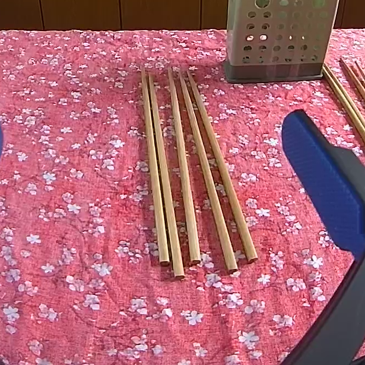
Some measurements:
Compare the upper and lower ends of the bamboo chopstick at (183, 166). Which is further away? upper
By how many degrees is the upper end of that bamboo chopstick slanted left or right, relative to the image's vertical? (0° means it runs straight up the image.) left by 8 degrees
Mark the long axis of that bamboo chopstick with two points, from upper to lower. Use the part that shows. (169, 68) and (195, 263)
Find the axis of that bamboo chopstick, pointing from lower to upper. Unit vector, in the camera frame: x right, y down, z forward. x=-0.10, y=-0.76, z=0.65
